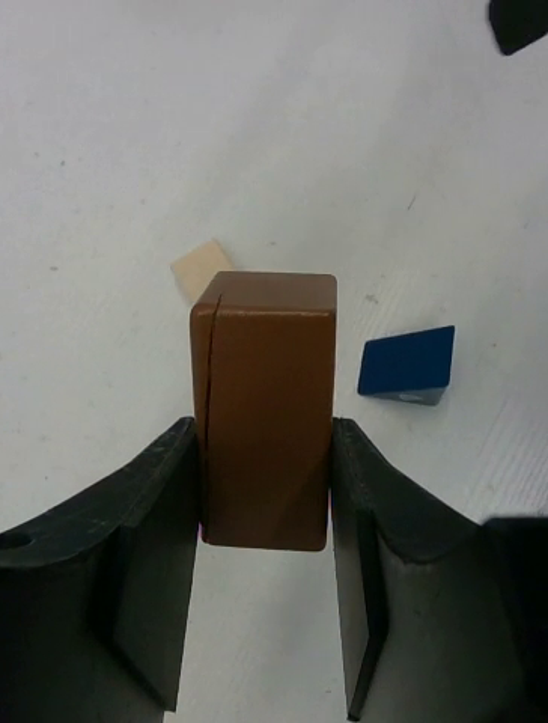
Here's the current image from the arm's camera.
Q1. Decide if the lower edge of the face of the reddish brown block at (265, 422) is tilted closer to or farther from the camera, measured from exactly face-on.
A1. Farther.

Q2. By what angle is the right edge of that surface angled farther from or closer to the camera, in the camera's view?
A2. 4 degrees closer.

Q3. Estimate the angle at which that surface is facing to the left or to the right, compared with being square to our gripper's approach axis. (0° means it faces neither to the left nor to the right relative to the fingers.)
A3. 2 degrees left.

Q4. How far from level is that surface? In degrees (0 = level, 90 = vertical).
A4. 39 degrees.

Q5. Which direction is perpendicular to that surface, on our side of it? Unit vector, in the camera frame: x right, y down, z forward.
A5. (-0.05, 0.33, -0.94)

